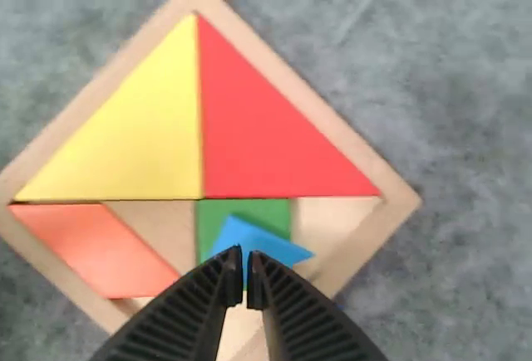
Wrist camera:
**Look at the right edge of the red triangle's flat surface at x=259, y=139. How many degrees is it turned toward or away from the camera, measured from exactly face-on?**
Away by 1 degree

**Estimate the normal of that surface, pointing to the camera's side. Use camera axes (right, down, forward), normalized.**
[0.03, -0.01, -1.00]

